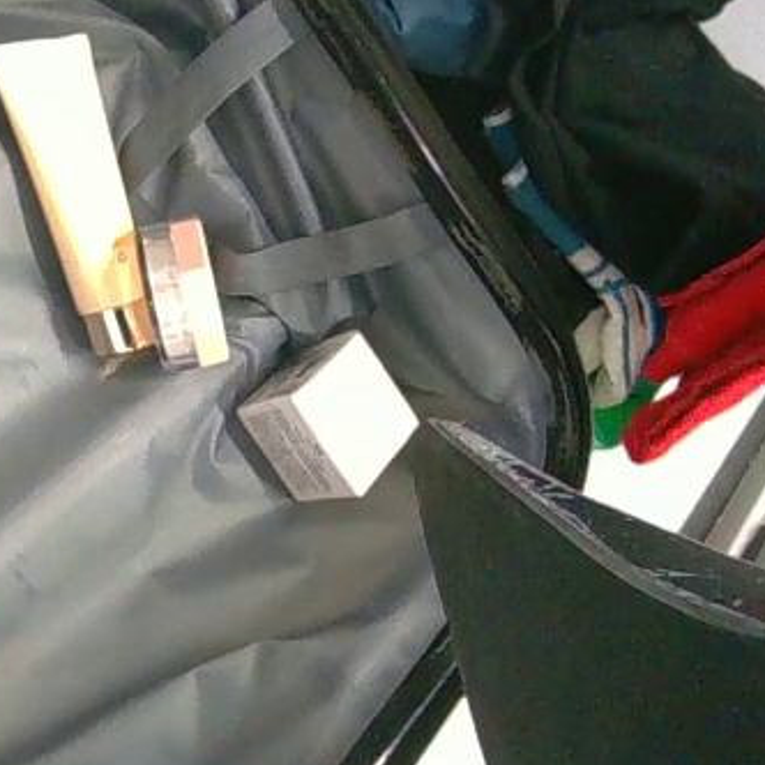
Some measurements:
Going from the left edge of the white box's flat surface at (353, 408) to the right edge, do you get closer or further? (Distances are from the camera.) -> further
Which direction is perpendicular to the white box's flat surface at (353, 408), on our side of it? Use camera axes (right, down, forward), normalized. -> (0.66, -0.16, -0.74)
